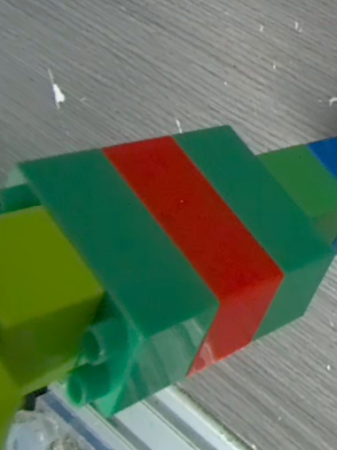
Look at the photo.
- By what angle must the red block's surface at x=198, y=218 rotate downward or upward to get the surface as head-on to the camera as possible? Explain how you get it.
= Normal (right, down, forward): x=0.21, y=-0.61, z=-0.77
Result: Turn it downward by 39 deg
